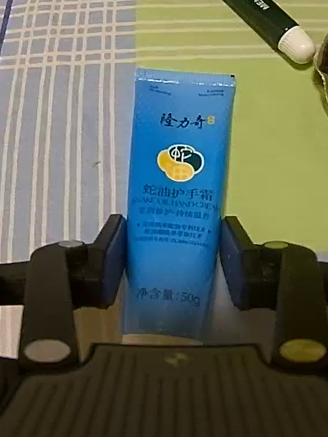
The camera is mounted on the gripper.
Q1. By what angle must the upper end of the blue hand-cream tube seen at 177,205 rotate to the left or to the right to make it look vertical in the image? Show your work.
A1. Ends: upper 187,71; lower 166,338
Result: Turn it to the left by 5 deg.

